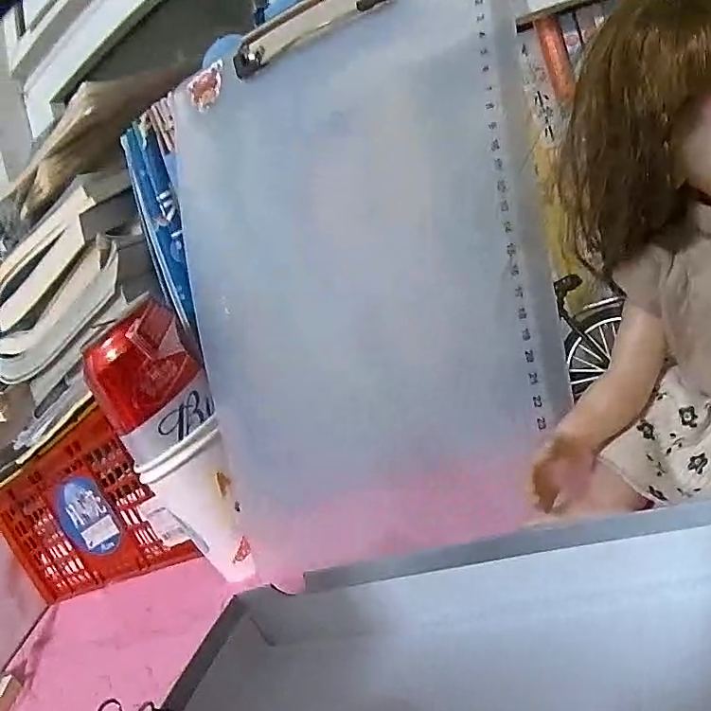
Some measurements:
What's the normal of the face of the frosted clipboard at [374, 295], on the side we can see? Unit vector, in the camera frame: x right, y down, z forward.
x=-0.60, y=0.08, z=-0.80
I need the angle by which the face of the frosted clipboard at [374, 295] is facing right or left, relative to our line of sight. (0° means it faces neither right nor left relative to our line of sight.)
left by 36 degrees
